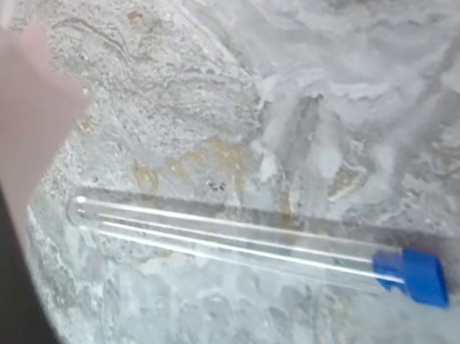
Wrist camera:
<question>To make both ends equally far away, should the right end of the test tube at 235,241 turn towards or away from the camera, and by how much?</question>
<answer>turn it 24 degrees away from the camera</answer>
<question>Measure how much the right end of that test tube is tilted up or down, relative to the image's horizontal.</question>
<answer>12 degrees down</answer>
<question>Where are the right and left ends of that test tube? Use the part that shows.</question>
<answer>446,285 and 68,205</answer>
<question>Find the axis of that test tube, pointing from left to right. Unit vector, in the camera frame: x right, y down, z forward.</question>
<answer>(0.92, 0.01, -0.38)</answer>
